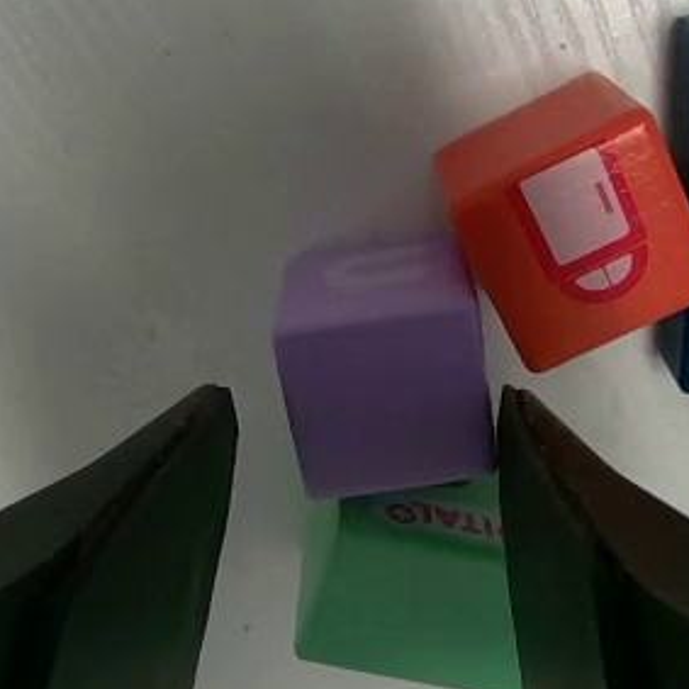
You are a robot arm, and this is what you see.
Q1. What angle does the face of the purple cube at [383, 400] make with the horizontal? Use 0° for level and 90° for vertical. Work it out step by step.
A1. Normal (right, down, forward): x=-0.03, y=0.38, z=-0.92
Up: x=-0.02, y=0.44, z=-0.90
Result: 4°

